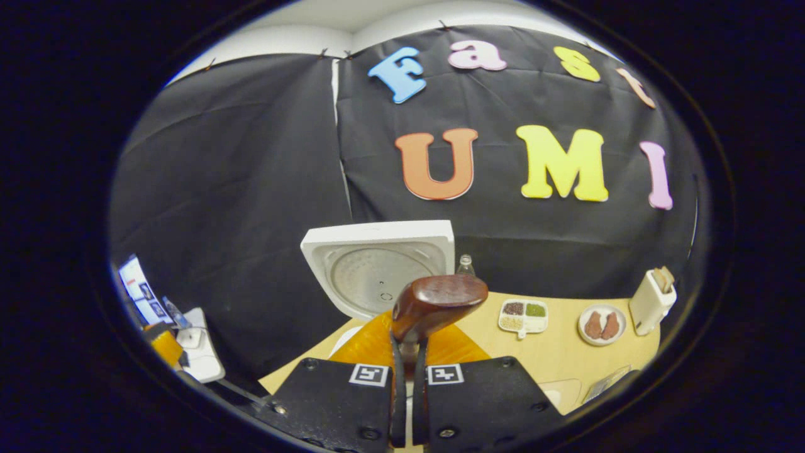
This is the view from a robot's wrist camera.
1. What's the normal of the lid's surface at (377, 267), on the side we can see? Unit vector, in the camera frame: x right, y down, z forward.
[-0.05, 0.44, -0.90]
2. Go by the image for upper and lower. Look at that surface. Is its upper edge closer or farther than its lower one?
closer
